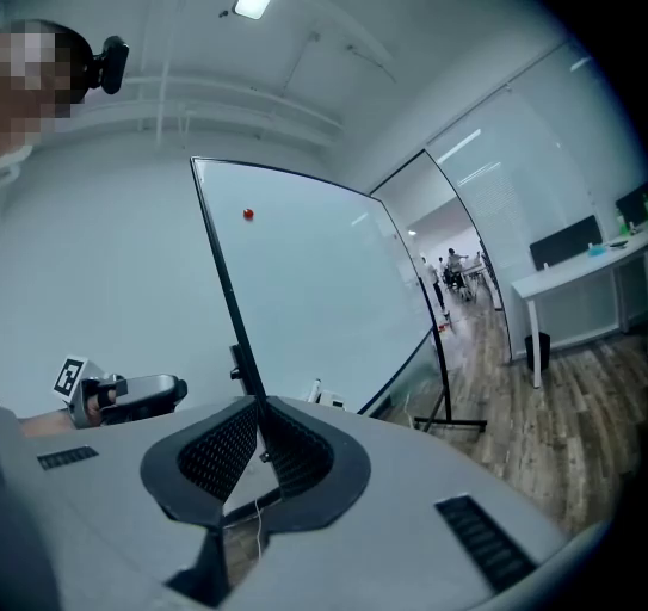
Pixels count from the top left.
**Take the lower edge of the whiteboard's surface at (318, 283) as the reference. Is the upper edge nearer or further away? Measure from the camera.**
further away

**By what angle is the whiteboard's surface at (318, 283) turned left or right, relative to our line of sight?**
44° right

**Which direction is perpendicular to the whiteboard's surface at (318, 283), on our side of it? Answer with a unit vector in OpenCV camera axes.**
x=0.68, y=-0.26, z=-0.69

